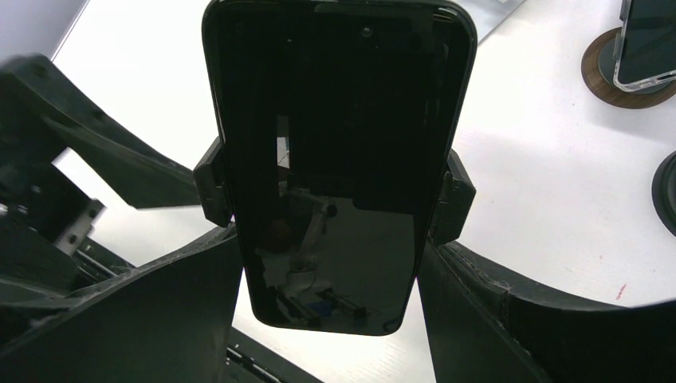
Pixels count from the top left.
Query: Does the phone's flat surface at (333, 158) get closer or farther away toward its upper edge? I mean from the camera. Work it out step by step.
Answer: Normal (right, down, forward): [-0.07, 0.57, -0.82]
Result: closer
